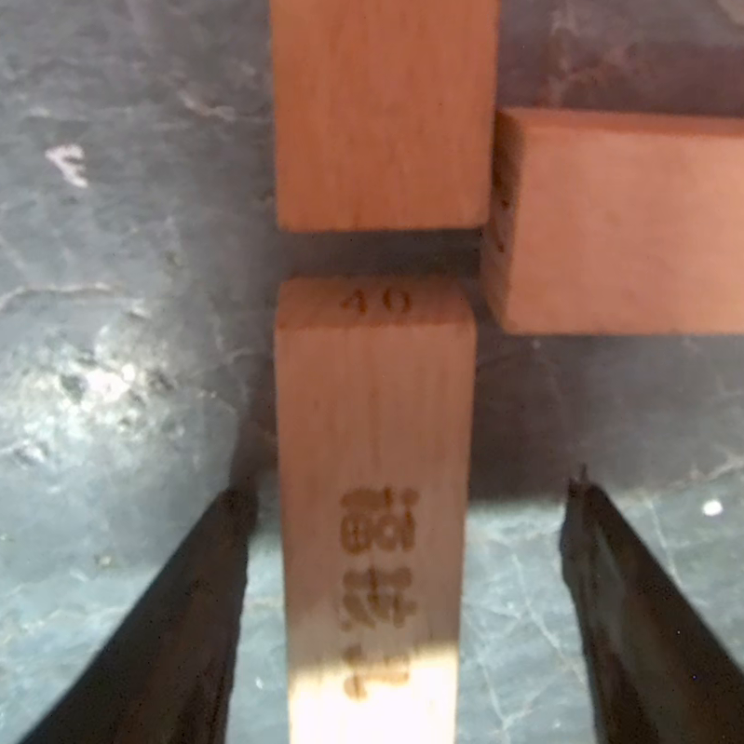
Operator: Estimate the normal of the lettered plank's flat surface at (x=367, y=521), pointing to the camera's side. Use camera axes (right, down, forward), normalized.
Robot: x=0.08, y=0.52, z=-0.85
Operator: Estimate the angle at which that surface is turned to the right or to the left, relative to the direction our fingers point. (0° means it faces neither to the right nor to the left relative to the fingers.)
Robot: To the right by 7 degrees.
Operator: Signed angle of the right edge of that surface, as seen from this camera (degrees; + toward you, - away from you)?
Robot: -6
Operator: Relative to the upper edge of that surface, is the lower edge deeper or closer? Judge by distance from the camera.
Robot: Deeper.
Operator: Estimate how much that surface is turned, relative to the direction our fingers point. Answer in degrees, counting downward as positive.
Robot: -11
